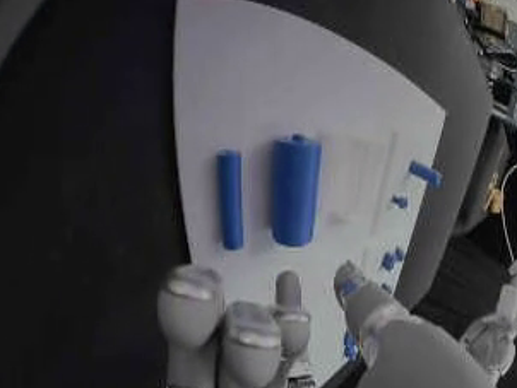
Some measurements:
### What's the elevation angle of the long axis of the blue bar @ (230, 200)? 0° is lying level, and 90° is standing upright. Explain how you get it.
Ends: upper (228, 150); lower (233, 249)
Axis, lower to upper (right, down, forward): x=-0.01, y=-0.96, z=-0.28
Up: x=0.51, y=0.24, z=-0.83
Result: 0°

